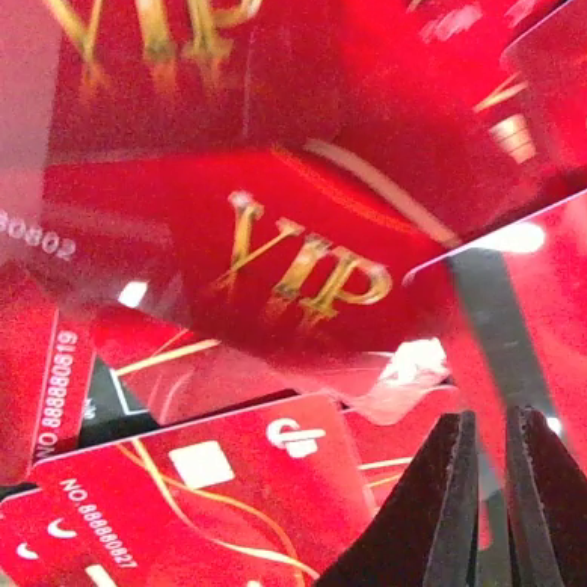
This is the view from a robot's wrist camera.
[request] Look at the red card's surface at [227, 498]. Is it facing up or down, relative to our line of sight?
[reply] Down
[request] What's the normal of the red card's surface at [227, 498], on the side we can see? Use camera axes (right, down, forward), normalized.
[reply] [-0.04, 0.50, -0.87]
